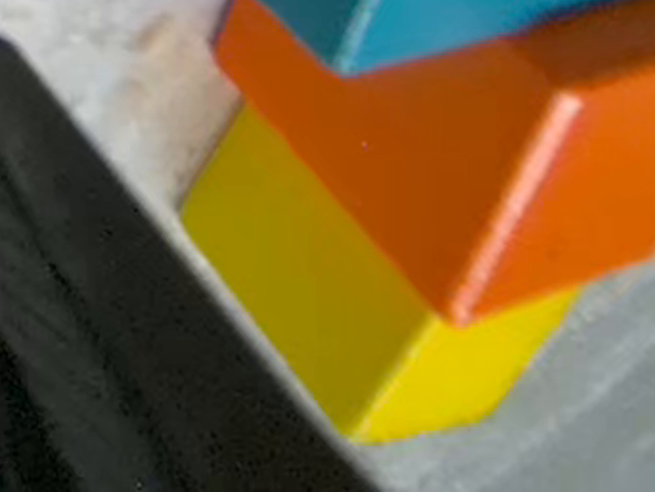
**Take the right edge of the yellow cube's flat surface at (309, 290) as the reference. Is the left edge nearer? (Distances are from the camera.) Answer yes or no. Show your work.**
Normal (right, down, forward): [-0.66, 0.30, -0.69]
Result: no

